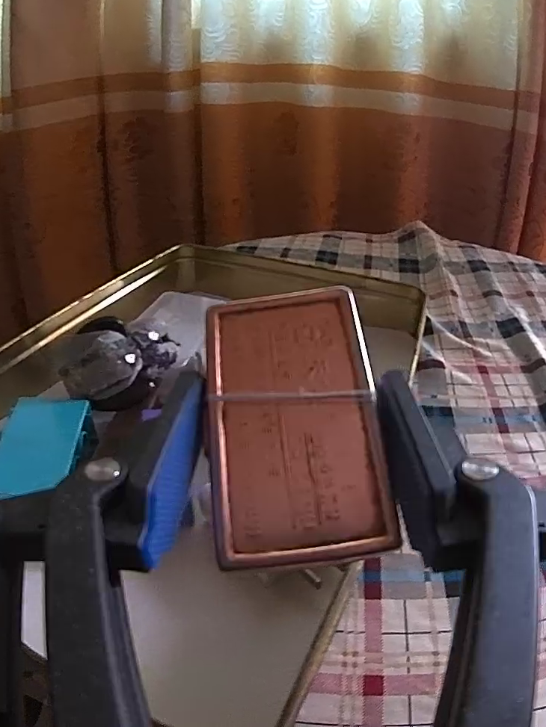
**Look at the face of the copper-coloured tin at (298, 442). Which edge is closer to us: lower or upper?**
lower

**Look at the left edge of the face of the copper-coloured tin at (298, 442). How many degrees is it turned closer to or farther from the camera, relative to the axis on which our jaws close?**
5 degrees farther

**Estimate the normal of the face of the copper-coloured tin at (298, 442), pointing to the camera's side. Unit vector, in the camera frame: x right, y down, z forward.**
x=-0.11, y=-0.50, z=-0.86

